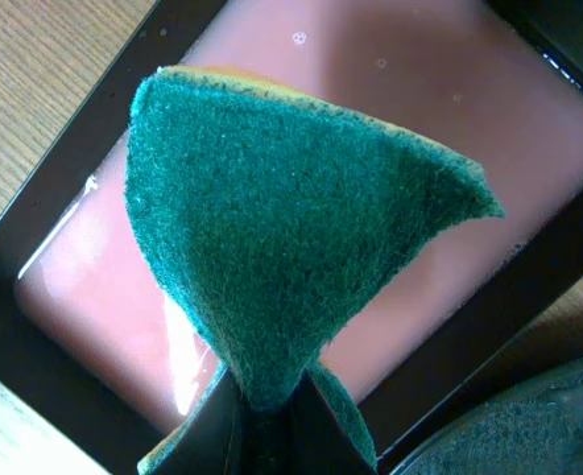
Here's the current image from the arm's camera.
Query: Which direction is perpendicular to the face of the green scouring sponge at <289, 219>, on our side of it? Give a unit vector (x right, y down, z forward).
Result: (-0.01, 0.08, -1.00)
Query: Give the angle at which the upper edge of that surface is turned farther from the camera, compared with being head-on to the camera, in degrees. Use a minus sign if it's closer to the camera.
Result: -2
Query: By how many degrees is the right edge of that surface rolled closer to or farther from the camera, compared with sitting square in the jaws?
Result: closer by 4°
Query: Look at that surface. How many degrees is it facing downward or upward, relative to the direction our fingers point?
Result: up by 21°
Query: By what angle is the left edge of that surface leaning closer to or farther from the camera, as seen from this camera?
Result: farther by 1°
